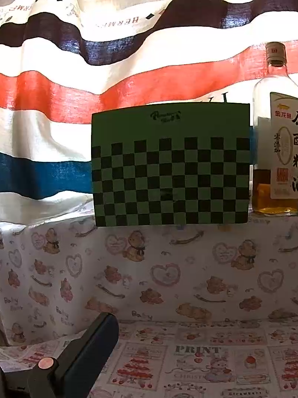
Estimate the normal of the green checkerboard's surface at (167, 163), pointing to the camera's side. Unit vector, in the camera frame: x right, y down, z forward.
x=-0.21, y=0.14, z=-0.97
